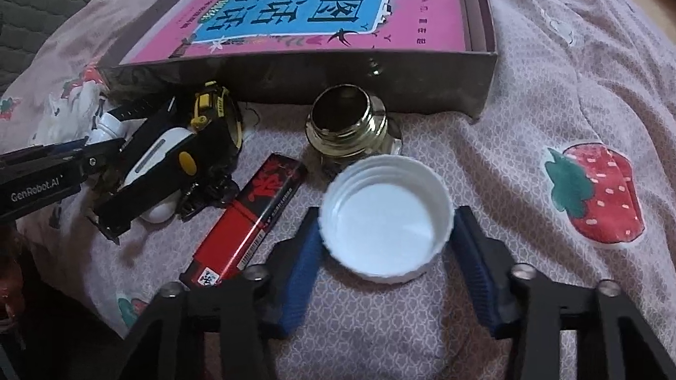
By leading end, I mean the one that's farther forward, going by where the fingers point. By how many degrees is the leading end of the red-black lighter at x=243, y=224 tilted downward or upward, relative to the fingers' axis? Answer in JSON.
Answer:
{"direction": "up", "degrees": 29}
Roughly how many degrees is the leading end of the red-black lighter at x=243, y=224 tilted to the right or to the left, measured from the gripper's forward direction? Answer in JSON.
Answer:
{"direction": "right", "degrees": 25}
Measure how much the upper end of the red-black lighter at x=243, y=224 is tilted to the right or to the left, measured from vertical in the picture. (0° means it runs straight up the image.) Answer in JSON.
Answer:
{"direction": "right", "degrees": 37}
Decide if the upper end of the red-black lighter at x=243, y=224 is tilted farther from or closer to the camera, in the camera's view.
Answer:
farther
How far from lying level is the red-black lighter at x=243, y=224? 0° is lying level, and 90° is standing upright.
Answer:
10 degrees
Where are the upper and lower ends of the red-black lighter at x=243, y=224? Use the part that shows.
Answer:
x=295, y=157 and x=195, y=292
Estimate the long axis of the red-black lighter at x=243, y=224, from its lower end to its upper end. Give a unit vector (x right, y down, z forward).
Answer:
x=0.48, y=-0.74, z=0.47
